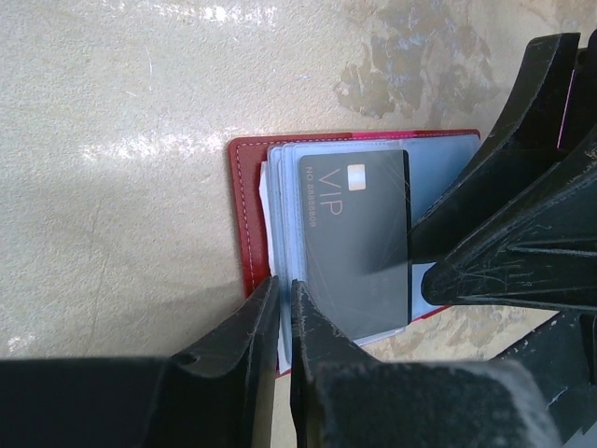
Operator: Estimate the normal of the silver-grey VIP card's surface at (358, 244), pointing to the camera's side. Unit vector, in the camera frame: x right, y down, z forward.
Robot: x=0.43, y=0.10, z=-0.90
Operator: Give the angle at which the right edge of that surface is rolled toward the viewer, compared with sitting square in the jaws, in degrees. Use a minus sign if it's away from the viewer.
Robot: -26
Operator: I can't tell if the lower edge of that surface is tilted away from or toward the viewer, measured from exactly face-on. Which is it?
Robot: Away
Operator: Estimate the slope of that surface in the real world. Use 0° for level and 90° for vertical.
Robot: 5°
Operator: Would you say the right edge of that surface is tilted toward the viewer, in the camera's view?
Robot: No
